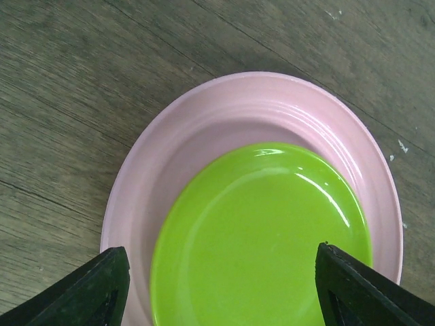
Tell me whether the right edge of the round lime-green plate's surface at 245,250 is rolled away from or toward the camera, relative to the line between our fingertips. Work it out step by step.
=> Normal (right, down, forward): x=0.36, y=-0.07, z=-0.93
Line between the fingertips: x=1.00, y=-0.01, z=-0.02
Result: away from the camera
